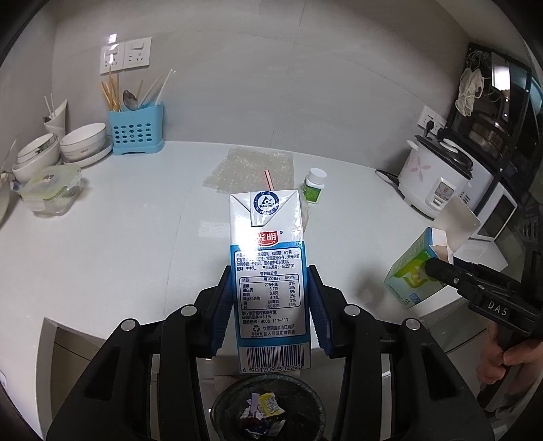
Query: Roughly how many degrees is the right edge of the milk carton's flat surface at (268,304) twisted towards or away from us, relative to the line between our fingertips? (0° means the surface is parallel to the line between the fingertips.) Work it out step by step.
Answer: Normal (right, down, forward): x=-0.02, y=-0.28, z=-0.96
Line between the fingertips: x=1.00, y=0.01, z=0.02
Result: towards us by 2 deg
